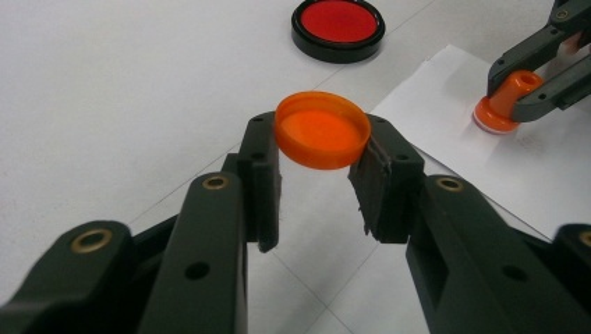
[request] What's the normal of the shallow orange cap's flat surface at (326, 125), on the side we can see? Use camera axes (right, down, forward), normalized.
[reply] x=0.18, y=-0.54, z=-0.82
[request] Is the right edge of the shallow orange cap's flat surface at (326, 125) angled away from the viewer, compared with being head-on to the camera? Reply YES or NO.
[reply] YES
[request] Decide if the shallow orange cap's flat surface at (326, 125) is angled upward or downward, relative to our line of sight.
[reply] up
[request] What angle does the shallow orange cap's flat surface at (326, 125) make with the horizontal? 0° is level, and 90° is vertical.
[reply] 8°
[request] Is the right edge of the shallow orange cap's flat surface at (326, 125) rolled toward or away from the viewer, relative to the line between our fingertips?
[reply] away
